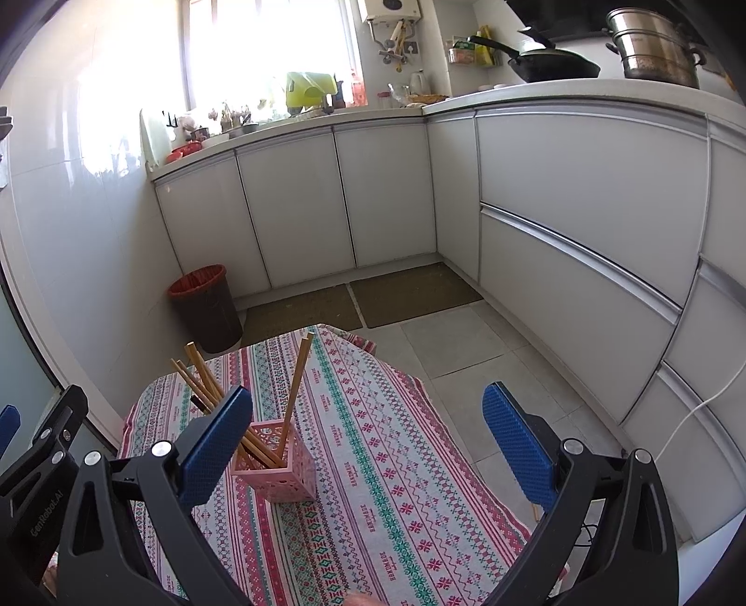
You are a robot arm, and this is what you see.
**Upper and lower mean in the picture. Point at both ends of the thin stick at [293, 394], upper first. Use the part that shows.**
[309, 331] and [279, 456]

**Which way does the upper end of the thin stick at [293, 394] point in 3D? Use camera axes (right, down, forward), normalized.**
x=0.29, y=-0.96, z=-0.04

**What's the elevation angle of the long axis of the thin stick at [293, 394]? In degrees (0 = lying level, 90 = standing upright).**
52°

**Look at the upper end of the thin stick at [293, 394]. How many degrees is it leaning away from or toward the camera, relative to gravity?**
away from the camera by 13°

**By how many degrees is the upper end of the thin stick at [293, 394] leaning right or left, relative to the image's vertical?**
right by 13°

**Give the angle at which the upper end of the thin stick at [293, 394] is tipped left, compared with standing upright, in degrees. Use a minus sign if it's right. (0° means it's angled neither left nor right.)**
-36

